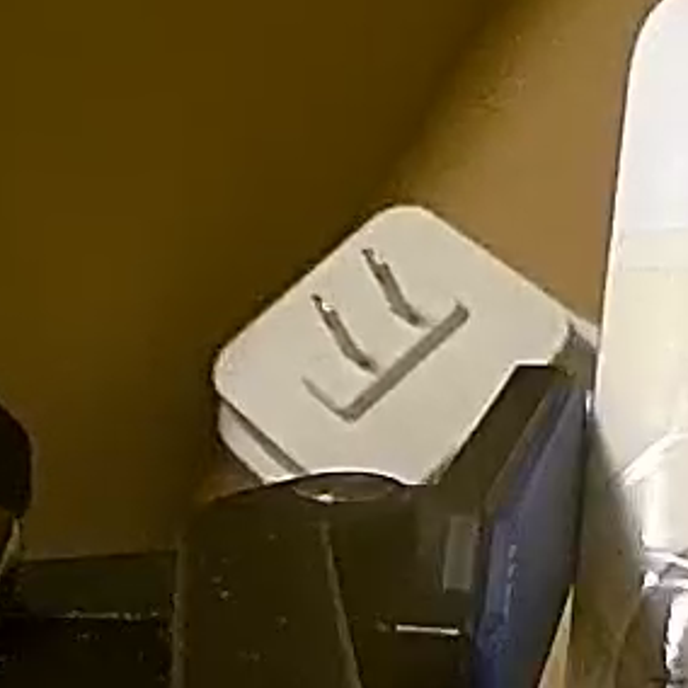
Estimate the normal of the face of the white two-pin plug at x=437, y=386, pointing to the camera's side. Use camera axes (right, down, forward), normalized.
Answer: x=-0.35, y=-0.53, z=-0.78
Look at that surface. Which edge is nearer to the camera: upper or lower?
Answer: The lower edge.
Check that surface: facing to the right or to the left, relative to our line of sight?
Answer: Left.
